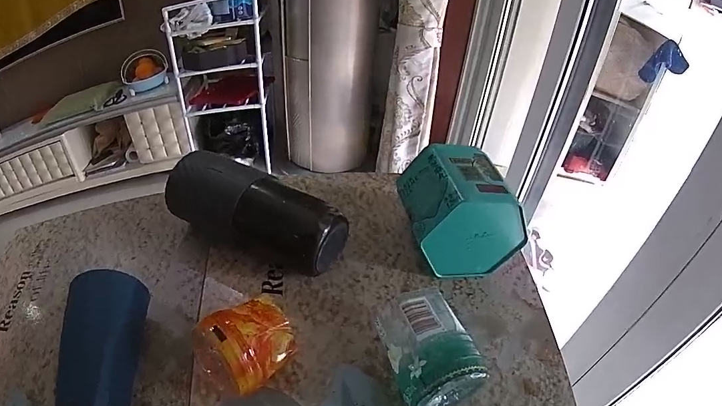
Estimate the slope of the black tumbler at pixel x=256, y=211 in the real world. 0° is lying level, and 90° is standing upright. 7°
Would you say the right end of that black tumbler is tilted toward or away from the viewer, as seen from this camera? toward
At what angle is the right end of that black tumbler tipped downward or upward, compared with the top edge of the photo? 25° down
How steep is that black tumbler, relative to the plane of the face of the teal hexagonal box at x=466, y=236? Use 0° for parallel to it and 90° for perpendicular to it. 43°
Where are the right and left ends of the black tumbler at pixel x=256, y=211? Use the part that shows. x=340, y=253 and x=170, y=173
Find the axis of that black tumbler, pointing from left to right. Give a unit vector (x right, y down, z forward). (0.85, 0.44, -0.28)
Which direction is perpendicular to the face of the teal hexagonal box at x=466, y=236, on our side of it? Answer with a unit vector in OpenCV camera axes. (0.23, 0.62, -0.75)
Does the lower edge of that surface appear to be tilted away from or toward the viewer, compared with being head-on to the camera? away
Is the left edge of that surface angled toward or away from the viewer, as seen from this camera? toward
